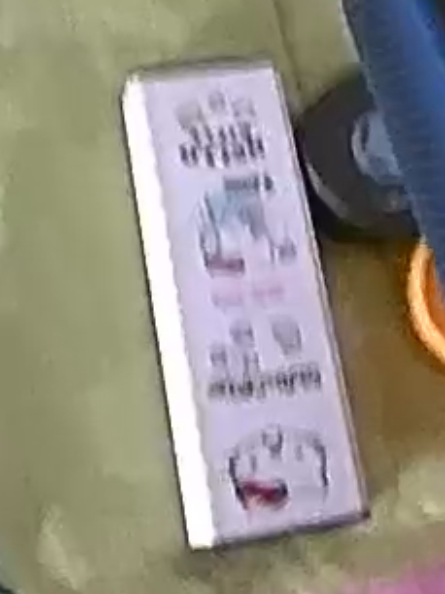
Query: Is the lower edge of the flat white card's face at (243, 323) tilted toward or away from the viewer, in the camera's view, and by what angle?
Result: 12 deg toward
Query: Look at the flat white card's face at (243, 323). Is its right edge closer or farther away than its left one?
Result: farther away
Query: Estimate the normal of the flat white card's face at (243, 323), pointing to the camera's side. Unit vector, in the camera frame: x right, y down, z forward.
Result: (0.19, -0.22, -0.96)
